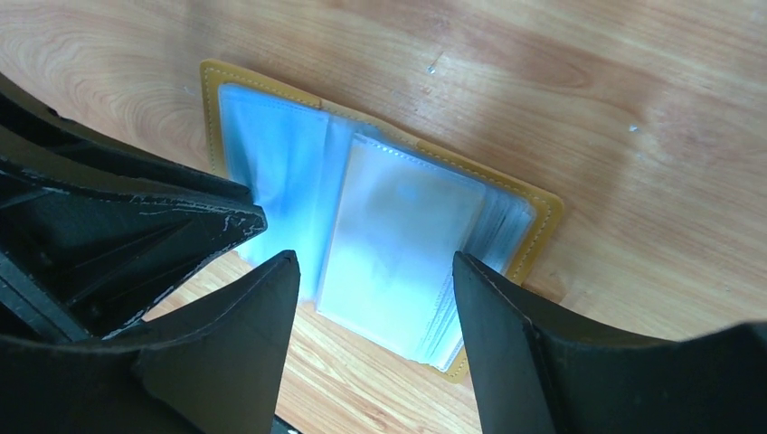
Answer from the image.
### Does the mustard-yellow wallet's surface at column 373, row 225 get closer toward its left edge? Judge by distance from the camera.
No.

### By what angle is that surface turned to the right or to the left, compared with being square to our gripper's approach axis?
24° left.

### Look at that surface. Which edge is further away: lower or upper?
Lower.

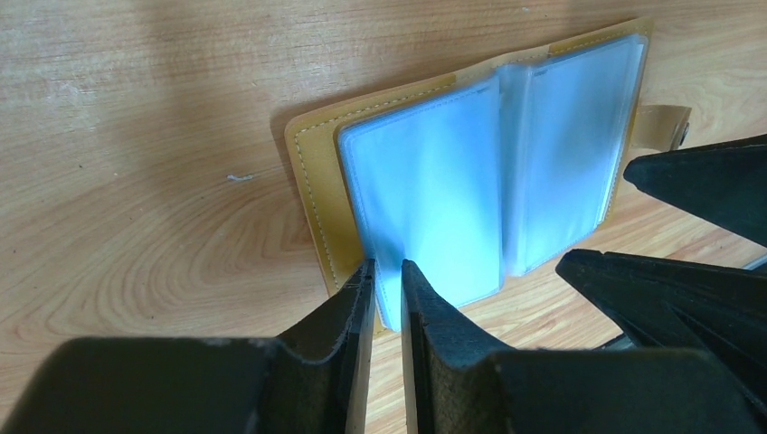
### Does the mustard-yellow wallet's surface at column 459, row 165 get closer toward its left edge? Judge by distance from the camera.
Yes.

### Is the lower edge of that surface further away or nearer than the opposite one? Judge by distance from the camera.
Further away.

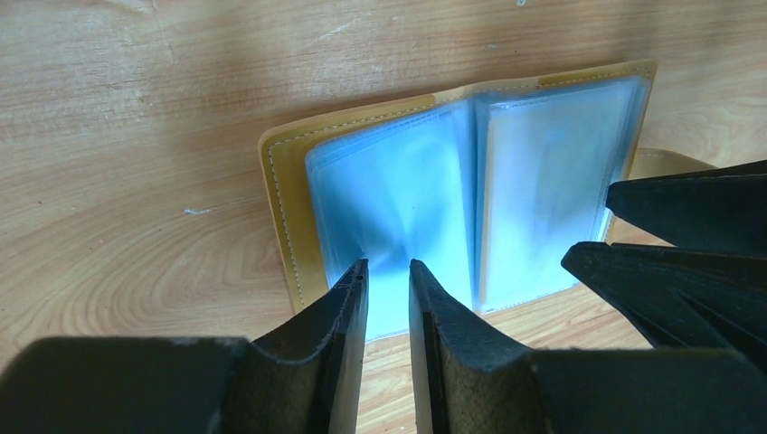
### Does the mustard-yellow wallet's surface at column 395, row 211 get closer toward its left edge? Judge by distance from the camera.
Yes.

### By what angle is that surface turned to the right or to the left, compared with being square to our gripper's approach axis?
19° right.

